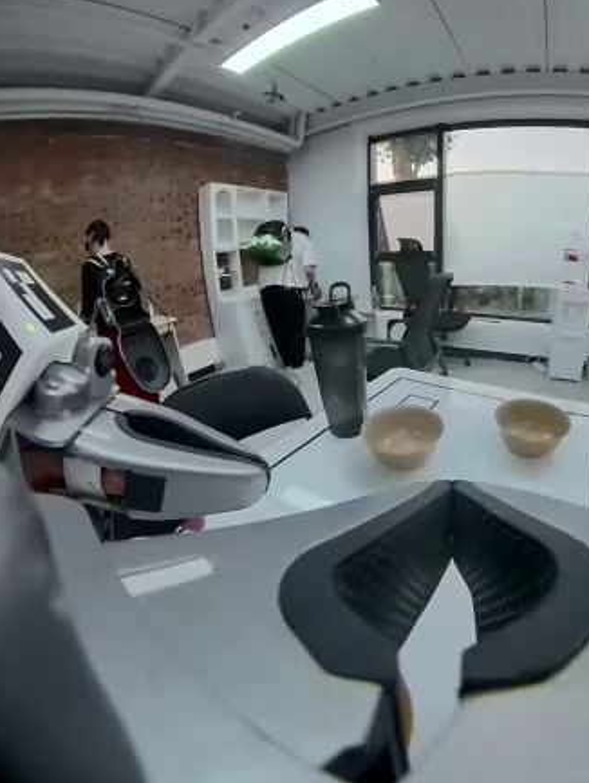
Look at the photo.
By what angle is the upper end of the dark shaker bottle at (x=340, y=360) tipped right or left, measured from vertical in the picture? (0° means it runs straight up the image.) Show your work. Ends: upper (x=334, y=282); lower (x=350, y=437)
Result: 6 degrees left.
